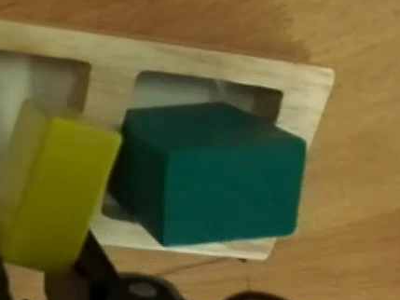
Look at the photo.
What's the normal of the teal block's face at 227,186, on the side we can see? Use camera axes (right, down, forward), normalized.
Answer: (0.45, 0.23, -0.86)
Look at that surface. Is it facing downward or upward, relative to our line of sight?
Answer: Down.
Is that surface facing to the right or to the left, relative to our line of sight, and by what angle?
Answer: Right by 29 degrees.
